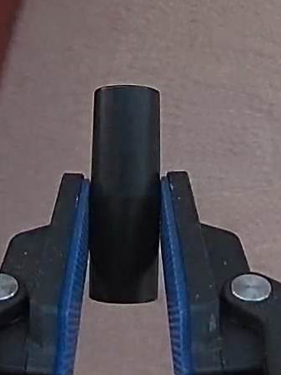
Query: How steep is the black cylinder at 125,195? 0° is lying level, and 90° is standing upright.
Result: 15 deg
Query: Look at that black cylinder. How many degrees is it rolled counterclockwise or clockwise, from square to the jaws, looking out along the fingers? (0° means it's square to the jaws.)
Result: 0 deg
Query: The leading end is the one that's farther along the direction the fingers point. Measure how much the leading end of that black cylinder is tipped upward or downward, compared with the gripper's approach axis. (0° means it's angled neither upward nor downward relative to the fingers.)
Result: up by 63 deg
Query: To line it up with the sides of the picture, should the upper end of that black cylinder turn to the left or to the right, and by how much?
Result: 0 deg
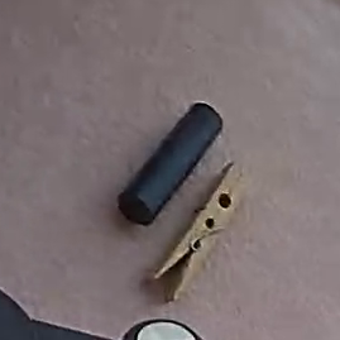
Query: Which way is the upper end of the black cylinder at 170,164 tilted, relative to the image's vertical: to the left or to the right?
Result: right
